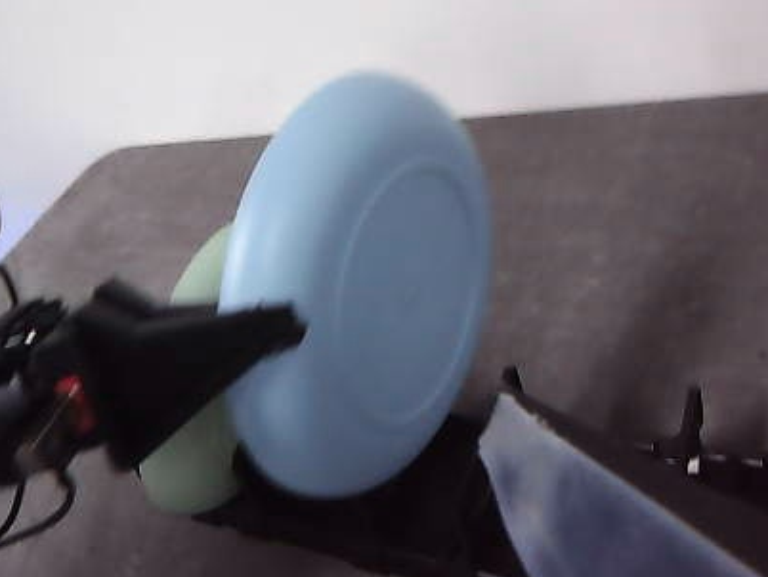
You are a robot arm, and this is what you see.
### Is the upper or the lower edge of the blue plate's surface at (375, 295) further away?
The lower edge.

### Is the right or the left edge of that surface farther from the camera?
The right edge.

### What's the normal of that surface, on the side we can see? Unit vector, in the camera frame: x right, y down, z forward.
(0.79, 0.20, -0.58)

